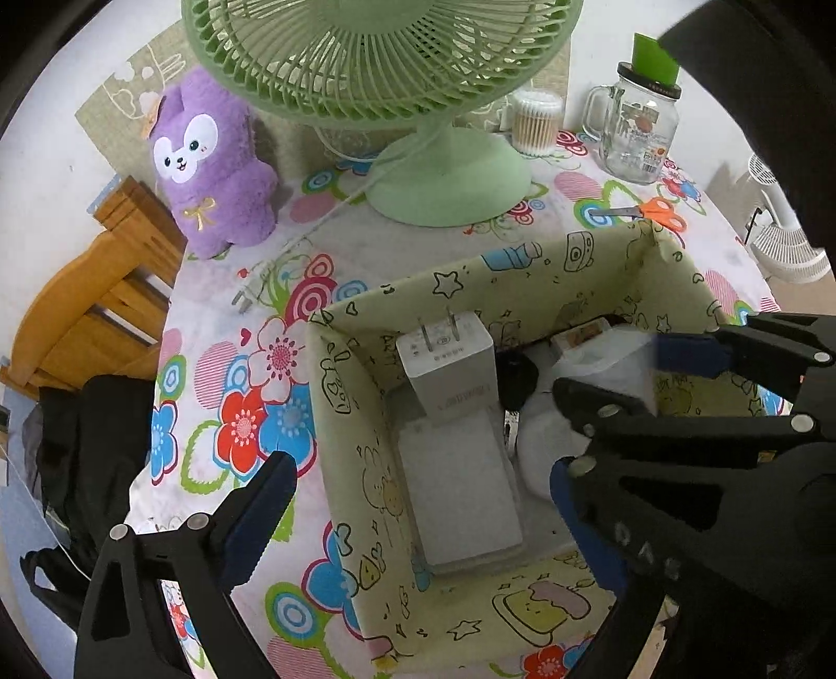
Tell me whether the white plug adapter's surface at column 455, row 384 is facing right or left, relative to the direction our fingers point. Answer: right
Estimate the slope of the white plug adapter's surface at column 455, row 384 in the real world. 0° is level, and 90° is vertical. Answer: 71°
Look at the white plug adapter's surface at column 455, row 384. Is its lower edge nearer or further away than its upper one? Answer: further away
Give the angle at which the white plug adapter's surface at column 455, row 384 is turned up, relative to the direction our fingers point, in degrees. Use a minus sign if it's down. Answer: -30
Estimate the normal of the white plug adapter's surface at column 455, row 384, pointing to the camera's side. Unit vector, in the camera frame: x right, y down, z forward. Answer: x=0.25, y=0.64, z=-0.73
